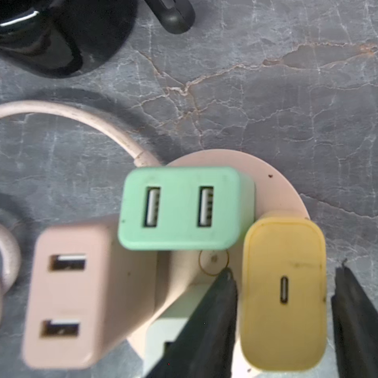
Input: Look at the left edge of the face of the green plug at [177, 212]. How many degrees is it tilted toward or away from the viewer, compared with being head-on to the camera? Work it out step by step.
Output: Normal (right, down, forward): x=-0.33, y=-0.03, z=-0.94
Result: 21° away
